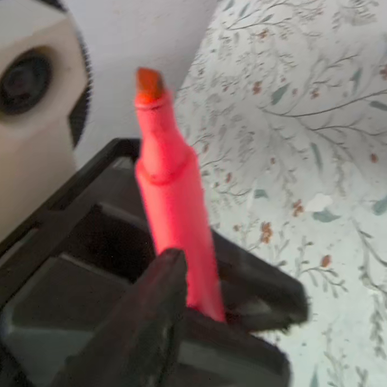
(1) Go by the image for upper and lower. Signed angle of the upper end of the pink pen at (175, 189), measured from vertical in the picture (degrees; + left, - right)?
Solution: 17
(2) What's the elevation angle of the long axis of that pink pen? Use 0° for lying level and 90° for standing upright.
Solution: 42 deg
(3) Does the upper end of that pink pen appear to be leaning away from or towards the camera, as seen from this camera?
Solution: Towards the camera
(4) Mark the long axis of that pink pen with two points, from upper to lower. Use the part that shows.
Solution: (138, 68) and (216, 325)
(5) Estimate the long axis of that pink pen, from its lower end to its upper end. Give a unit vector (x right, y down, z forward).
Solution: (-0.26, -0.75, -0.60)
